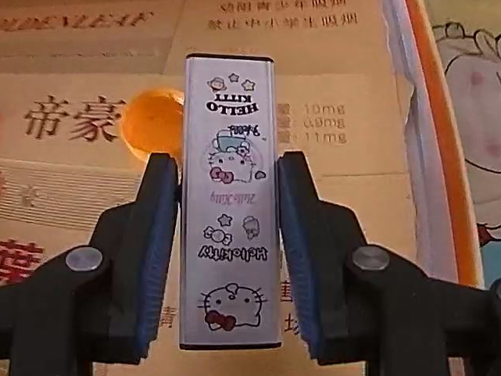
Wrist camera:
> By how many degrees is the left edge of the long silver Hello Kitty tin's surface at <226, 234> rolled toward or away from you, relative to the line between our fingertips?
3 degrees toward.
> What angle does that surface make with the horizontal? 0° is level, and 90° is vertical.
18 degrees.
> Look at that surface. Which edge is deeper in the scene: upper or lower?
Upper.
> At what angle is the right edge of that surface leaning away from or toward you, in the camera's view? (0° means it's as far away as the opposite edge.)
3 degrees away.
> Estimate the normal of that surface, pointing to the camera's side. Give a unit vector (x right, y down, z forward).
(0.10, -0.24, -0.97)
